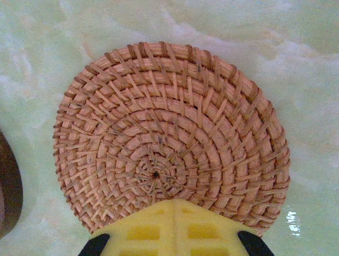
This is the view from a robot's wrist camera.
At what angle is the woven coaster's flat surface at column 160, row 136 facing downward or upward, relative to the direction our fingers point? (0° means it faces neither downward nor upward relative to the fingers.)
Up by 10°
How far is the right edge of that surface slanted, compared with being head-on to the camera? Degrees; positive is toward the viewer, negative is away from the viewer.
15
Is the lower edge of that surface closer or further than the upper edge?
Further
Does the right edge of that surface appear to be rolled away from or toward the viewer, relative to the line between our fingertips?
Toward
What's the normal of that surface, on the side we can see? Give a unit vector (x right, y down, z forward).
(-0.20, 0.25, -0.95)
